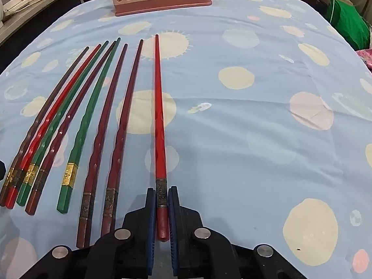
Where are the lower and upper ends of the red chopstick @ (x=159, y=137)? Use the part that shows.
(x=163, y=241) and (x=156, y=34)

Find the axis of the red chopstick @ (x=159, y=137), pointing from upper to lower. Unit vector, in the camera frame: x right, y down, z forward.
x=0.10, y=0.81, z=-0.58

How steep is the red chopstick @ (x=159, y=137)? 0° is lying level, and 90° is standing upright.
2 degrees

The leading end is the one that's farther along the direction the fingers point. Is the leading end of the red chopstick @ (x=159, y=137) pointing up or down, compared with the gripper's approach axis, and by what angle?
41 degrees up

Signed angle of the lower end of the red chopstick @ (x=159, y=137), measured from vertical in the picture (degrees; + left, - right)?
-2

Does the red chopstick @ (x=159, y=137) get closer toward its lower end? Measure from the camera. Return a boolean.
true

